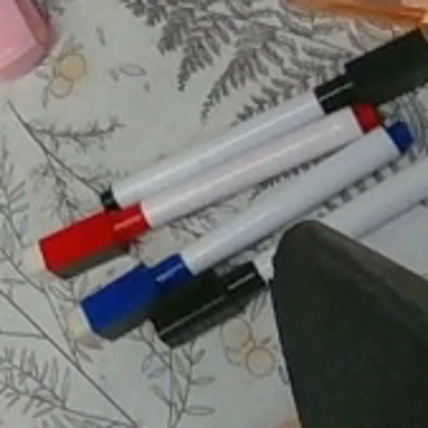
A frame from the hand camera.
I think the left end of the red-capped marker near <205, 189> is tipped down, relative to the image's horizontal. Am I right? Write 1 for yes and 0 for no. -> 1
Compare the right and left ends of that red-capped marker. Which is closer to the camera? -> Right.
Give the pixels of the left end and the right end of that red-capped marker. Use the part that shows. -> <42, 263> and <375, 112>
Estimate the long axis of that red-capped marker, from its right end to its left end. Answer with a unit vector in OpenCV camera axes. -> (-0.90, 0.41, 0.15)
